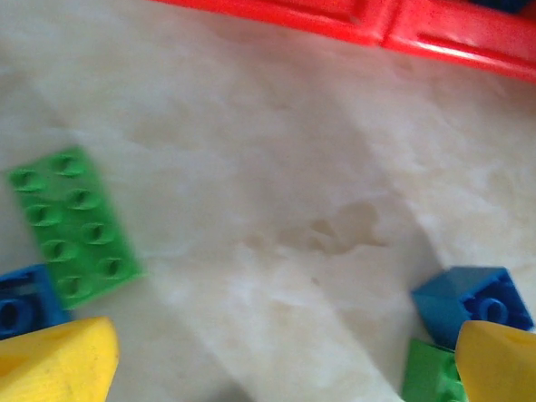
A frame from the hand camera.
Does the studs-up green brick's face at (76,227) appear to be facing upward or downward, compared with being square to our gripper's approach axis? Up
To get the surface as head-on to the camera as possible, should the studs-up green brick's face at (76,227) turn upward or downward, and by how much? Turn it 5 degrees down
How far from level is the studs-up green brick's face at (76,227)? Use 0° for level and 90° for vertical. 1 degree
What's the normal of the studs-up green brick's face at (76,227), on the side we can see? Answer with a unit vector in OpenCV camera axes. x=0.16, y=-0.15, z=-0.98
